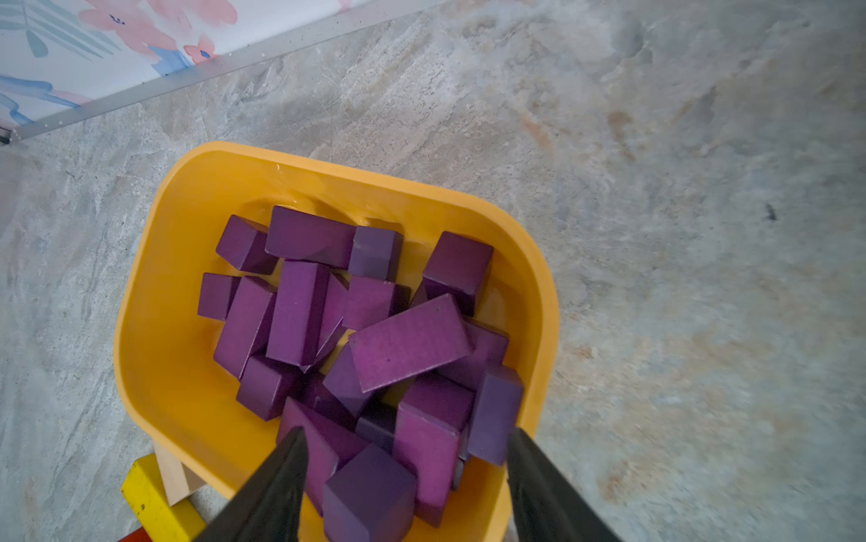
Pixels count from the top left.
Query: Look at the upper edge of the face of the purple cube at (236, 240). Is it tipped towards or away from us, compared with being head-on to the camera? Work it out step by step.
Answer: Normal (right, down, forward): x=-0.28, y=-0.10, z=-0.96
Result: away from us
